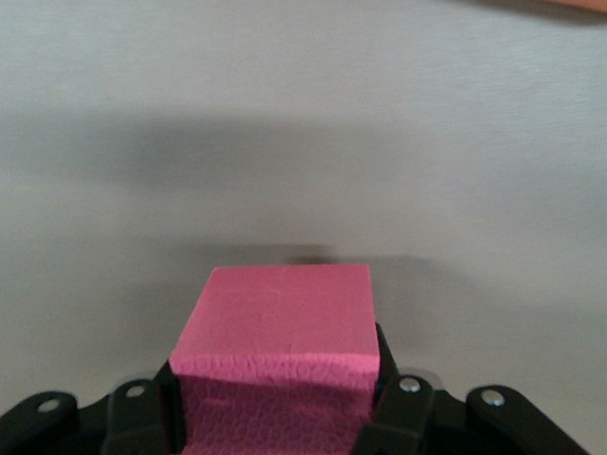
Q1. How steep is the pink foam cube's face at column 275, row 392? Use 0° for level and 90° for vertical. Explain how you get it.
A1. Normal (right, down, forward): (-0.07, 0.30, -0.95)
Up: (-0.13, 0.28, -0.95)
Result: 4°.

